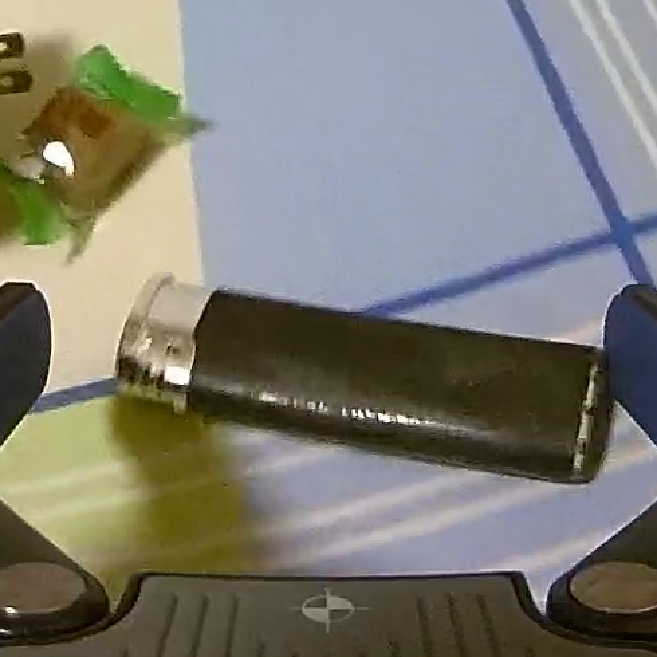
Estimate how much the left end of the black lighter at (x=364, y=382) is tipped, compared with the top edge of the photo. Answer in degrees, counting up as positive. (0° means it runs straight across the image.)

11

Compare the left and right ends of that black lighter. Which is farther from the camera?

left

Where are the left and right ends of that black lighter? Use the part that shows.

(x=122, y=329) and (x=609, y=422)

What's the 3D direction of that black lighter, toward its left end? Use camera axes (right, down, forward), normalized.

x=-0.94, y=-0.18, z=0.30

